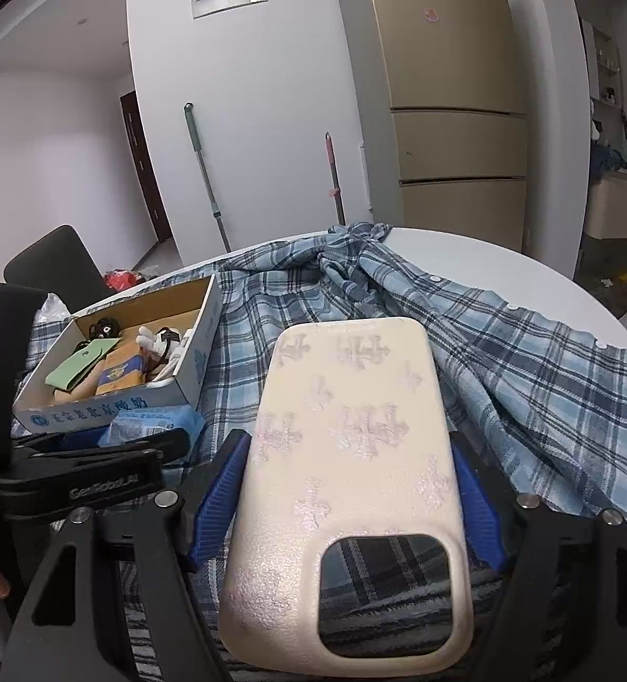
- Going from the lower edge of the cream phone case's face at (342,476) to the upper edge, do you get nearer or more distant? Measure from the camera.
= More distant
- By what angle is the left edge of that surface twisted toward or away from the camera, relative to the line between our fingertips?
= Away from the camera by 4 degrees
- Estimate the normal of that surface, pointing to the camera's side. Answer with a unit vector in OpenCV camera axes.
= (-0.13, -0.77, -0.63)
